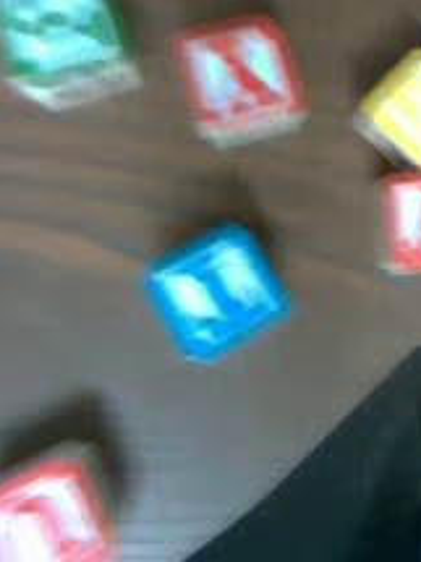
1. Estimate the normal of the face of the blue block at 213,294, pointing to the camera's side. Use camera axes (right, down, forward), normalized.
(-0.03, 0.02, -1.00)
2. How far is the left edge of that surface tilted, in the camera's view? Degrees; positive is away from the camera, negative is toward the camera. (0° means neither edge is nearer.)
2
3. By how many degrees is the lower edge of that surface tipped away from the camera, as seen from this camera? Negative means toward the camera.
2
